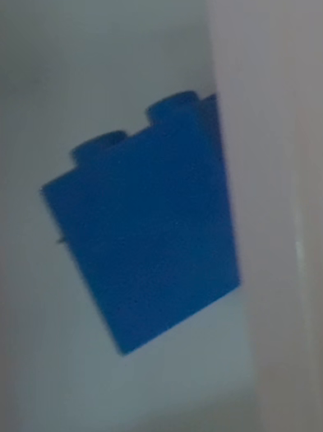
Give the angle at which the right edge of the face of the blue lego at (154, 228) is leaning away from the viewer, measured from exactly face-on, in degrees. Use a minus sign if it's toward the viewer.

-37

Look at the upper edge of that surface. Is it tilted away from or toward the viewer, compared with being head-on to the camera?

toward the viewer

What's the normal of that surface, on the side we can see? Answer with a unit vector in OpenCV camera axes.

(-0.59, 0.16, -0.79)

